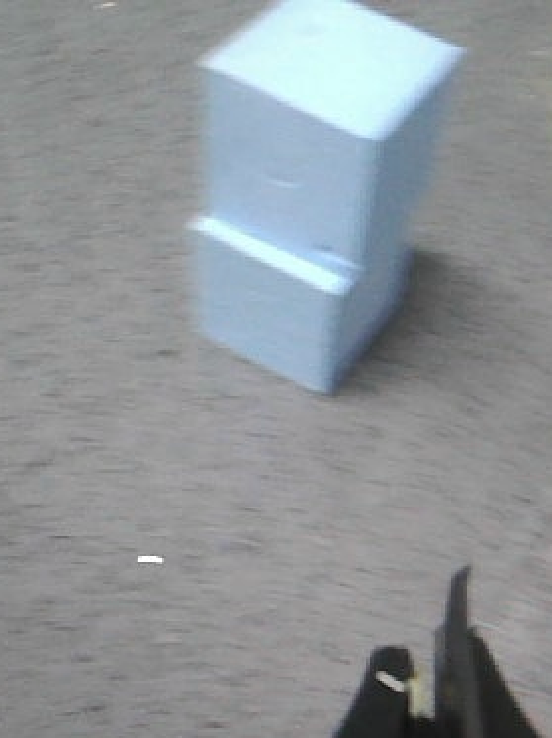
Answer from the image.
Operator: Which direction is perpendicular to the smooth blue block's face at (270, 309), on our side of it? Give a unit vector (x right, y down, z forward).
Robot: (-0.53, 0.64, -0.56)
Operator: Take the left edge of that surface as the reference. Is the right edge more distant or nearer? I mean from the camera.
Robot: nearer
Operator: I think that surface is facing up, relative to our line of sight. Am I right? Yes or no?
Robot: no
